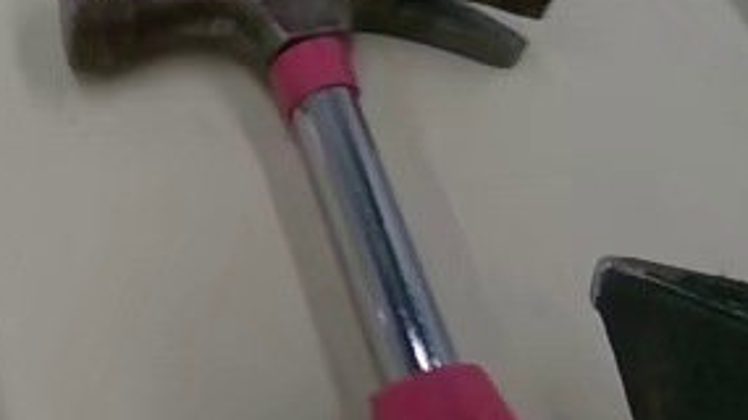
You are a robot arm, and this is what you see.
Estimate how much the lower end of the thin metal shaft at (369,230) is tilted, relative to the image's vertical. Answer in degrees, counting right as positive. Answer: 19
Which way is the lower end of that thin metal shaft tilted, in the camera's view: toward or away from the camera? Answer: Toward the camera
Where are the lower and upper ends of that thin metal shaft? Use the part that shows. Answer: (419,372) and (320,91)
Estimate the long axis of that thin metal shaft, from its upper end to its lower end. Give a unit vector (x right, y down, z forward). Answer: (0.31, 0.87, -0.38)
